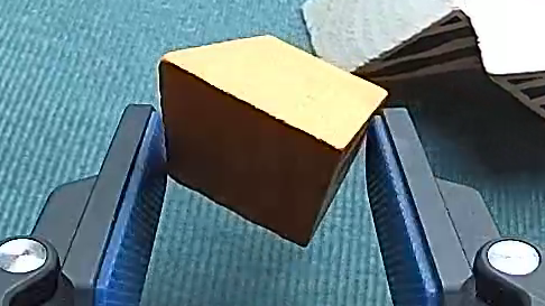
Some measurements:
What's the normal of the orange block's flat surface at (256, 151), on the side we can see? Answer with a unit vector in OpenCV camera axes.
x=-0.43, y=0.72, z=-0.55
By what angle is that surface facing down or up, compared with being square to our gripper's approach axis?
21 degrees down.
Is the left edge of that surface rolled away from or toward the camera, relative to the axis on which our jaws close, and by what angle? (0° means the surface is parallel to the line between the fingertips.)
27 degrees away.
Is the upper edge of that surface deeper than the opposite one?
No.
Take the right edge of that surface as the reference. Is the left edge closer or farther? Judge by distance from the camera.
Farther.
